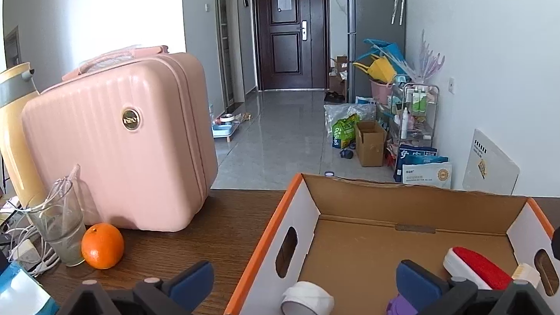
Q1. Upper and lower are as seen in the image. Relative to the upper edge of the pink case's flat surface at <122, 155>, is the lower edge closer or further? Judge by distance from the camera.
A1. Further

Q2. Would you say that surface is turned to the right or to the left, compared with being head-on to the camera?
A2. Left

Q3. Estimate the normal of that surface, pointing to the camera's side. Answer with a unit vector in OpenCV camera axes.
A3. x=-0.08, y=0.45, z=-0.89

